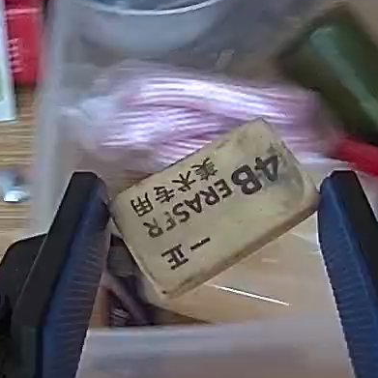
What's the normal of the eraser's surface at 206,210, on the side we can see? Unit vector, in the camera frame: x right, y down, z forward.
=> x=-0.09, y=-0.35, z=-0.93
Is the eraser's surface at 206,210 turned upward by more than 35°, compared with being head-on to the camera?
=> No.
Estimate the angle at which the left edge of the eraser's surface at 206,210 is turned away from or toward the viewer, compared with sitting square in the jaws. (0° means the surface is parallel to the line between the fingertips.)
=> Away by 4°.
